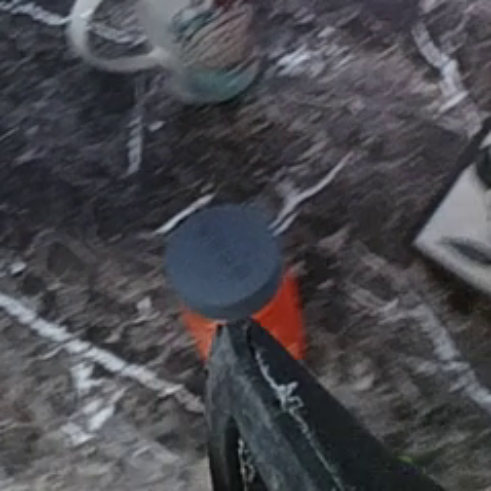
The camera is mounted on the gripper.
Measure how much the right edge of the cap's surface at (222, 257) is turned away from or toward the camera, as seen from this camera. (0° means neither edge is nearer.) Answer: toward by 12°
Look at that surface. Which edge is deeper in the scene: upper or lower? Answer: upper
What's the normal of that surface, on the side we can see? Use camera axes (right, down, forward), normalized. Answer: x=-0.16, y=-0.50, z=-0.85
